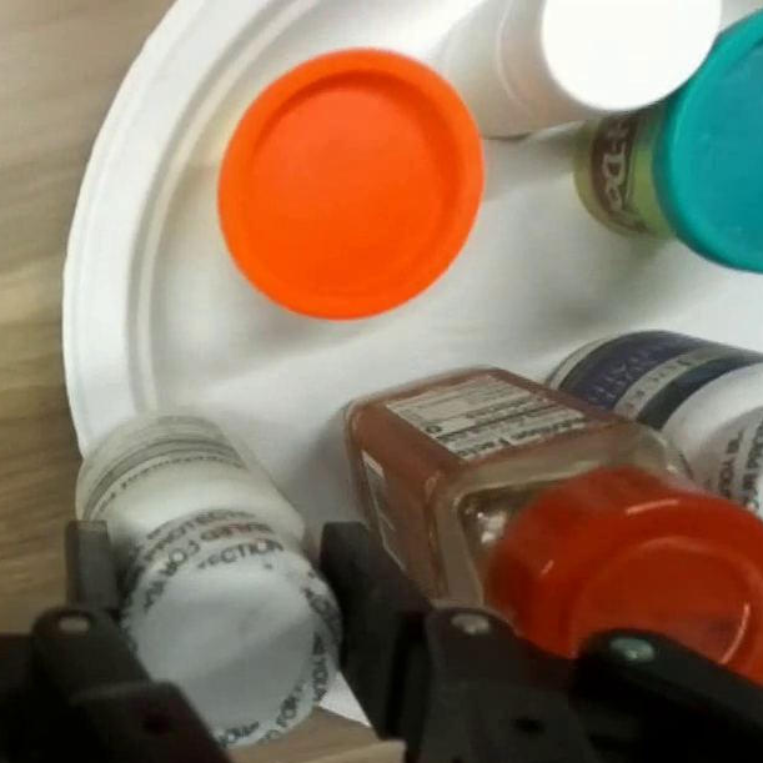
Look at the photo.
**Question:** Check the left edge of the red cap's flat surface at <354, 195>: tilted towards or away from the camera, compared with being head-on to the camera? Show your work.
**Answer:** Normal (right, down, forward): (0.23, 0.17, -0.96)
Result: Towards.

